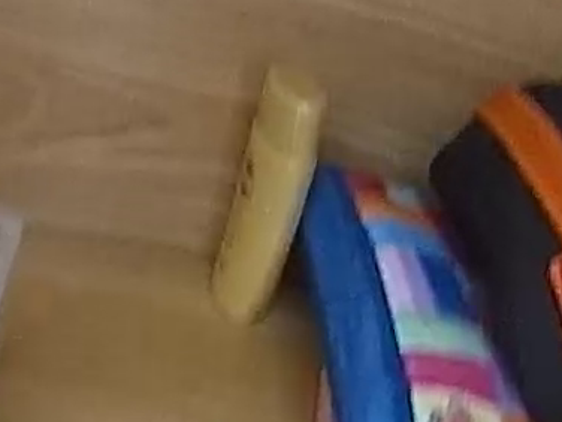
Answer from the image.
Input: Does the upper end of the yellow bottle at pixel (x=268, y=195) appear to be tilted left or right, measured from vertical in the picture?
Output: Right.
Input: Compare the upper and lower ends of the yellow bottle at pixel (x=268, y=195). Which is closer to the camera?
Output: The upper end.
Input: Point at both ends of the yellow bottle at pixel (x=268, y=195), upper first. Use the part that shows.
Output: (x=295, y=69) and (x=232, y=320)
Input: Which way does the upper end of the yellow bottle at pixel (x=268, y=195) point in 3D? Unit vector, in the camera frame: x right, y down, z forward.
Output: x=0.26, y=-0.86, z=-0.44
